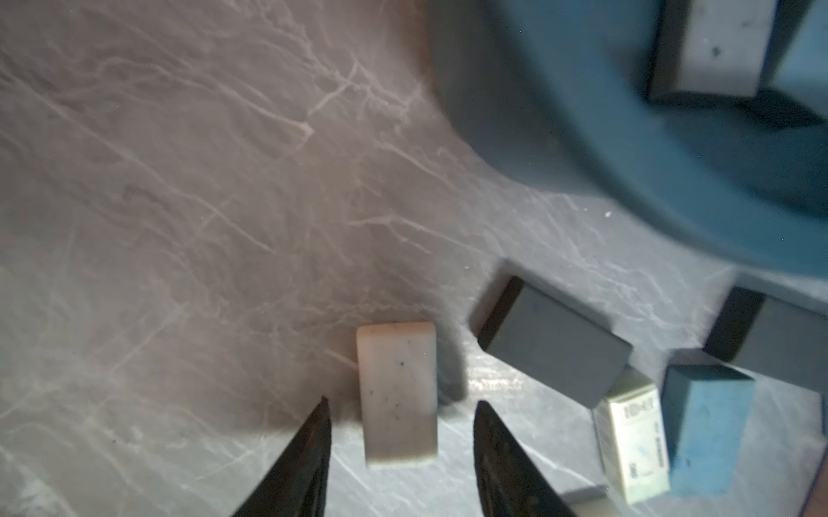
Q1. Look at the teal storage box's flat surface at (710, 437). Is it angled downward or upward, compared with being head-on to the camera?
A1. down

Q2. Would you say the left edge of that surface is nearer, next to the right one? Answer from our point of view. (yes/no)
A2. yes

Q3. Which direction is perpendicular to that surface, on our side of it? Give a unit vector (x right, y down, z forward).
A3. [0.09, 0.19, -0.98]

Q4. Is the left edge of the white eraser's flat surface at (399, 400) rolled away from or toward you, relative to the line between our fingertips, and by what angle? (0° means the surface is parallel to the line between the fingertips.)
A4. toward by 4°

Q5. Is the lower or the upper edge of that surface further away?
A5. lower

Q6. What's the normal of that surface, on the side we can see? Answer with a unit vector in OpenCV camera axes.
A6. [0.09, 0.19, -0.98]

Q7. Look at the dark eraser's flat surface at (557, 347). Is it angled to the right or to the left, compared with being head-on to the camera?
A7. right

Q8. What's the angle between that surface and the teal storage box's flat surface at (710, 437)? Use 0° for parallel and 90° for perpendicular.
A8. 0°

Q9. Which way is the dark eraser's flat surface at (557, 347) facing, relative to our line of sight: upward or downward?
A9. down

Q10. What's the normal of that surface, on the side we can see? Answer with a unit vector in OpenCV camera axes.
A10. [0.08, 0.20, -0.98]

